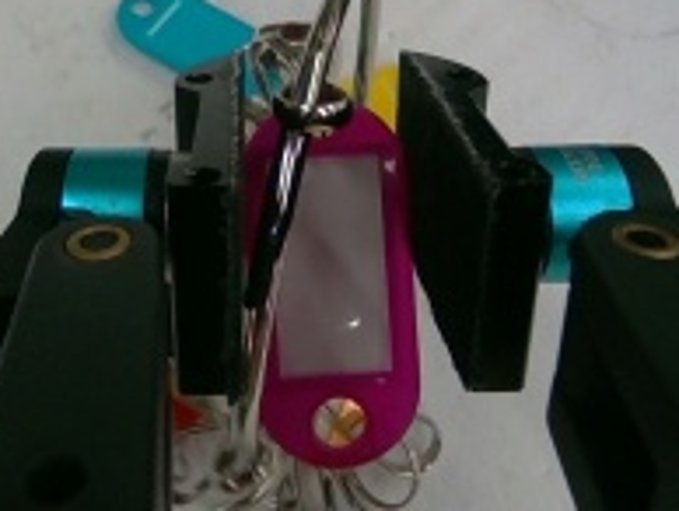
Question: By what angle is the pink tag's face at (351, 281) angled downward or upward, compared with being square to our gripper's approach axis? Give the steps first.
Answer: Normal (right, down, forward): [0.09, 0.07, -0.99]
Fingers: [-0.12, -0.50, 0.86]
Result: 26° upward

